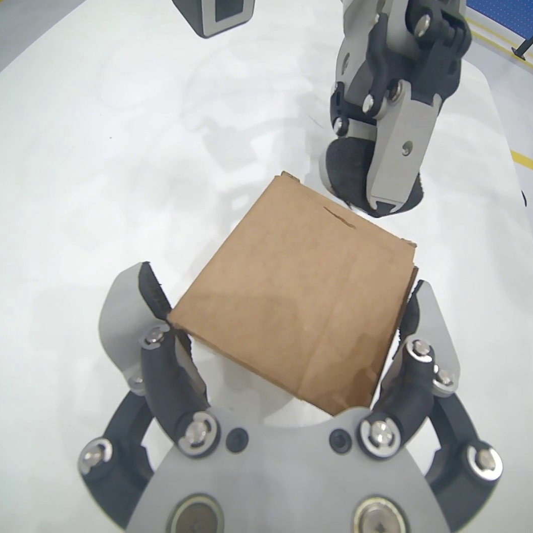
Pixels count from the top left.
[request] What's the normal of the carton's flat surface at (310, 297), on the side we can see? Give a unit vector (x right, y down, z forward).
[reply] [0.16, -0.38, -0.91]
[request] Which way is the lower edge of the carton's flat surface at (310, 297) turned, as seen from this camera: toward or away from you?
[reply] Toward
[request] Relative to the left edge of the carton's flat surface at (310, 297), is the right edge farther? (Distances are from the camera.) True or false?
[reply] True
